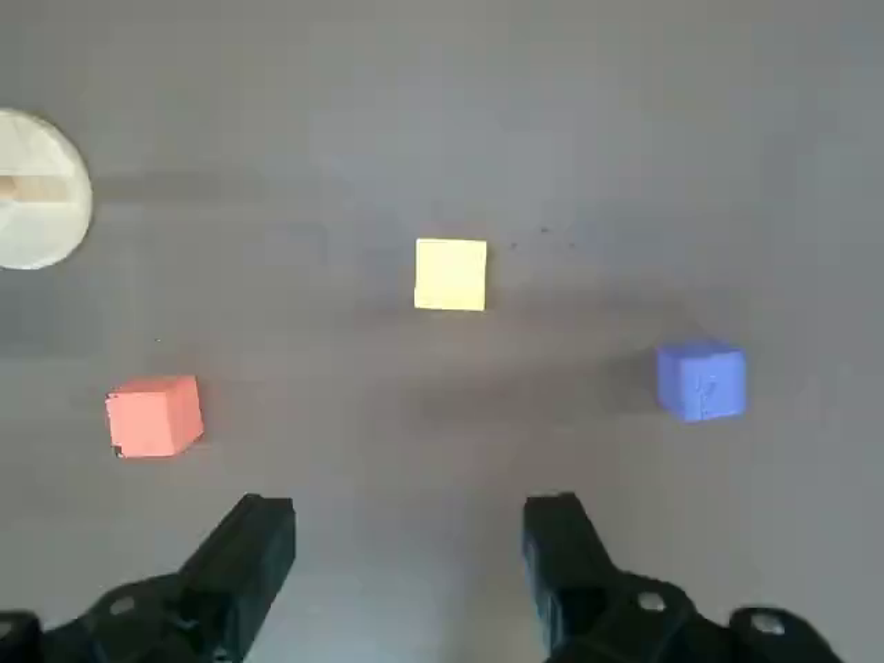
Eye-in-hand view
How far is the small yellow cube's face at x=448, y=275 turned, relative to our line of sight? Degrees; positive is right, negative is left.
-2
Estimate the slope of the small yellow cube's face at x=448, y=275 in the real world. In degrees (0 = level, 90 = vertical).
2 degrees
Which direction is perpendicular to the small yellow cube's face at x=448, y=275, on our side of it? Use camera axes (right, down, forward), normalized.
(-0.05, 0.14, -0.99)
